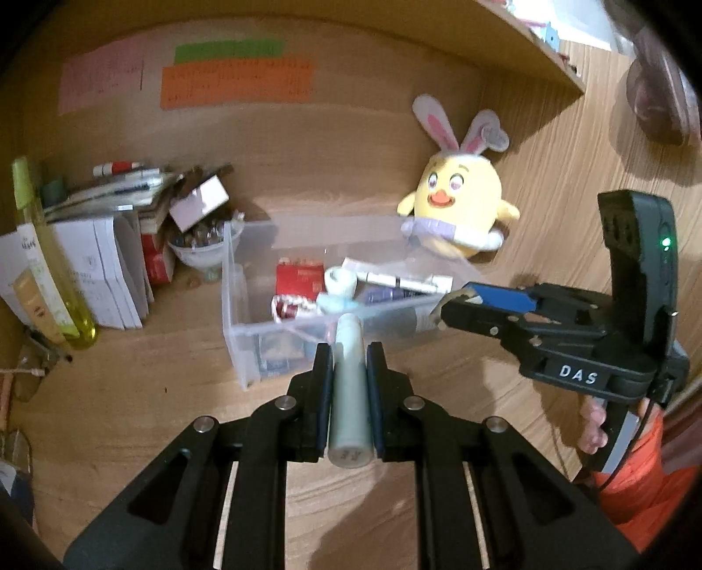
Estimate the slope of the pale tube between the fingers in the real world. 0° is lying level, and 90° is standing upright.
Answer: 15°
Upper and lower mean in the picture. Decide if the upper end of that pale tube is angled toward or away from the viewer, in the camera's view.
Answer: away
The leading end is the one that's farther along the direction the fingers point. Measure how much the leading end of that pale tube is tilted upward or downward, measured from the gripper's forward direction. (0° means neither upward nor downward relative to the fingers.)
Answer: up by 8°
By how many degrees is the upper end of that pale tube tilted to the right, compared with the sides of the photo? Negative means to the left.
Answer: -1
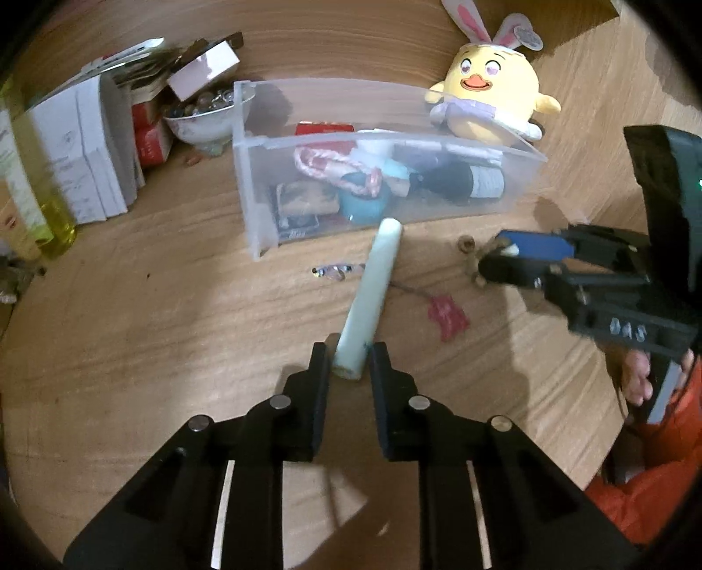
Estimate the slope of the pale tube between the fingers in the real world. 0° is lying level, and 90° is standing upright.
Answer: 2°
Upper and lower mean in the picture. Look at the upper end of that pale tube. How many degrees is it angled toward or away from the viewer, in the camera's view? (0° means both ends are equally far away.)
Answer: away by 37°
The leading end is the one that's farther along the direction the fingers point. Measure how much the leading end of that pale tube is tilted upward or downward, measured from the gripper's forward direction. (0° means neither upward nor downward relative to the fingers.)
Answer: up by 38°
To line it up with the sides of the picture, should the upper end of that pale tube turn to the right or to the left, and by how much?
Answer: turn it left by 18°
